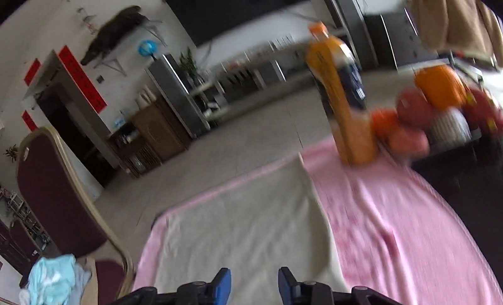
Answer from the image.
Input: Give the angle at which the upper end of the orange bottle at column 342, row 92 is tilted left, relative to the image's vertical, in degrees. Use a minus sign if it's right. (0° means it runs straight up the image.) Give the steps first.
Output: Ends: upper column 317, row 23; lower column 358, row 164
Result: 16
